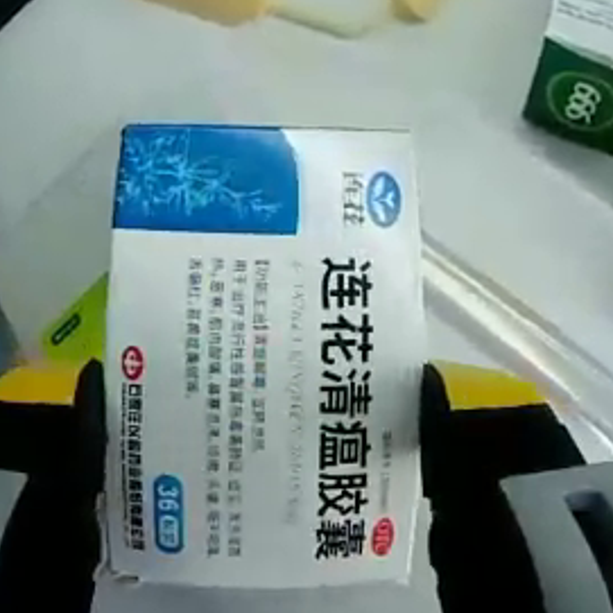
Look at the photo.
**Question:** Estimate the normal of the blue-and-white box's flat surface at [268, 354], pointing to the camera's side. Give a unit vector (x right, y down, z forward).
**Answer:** x=0.11, y=-0.06, z=-0.99

